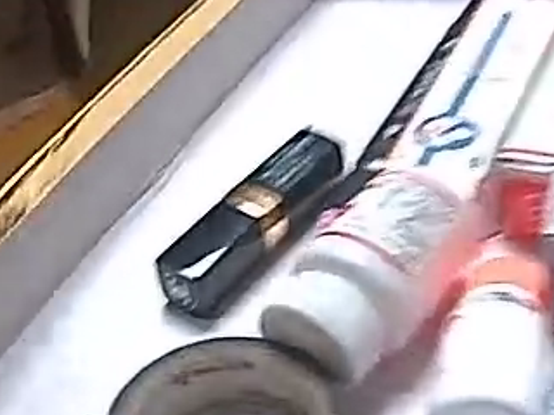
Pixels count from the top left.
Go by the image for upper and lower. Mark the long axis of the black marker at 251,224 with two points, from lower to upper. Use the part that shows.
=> 170,309 and 332,140
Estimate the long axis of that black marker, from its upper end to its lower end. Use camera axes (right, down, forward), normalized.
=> (-0.59, 0.61, -0.52)
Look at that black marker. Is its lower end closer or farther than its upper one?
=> Closer.
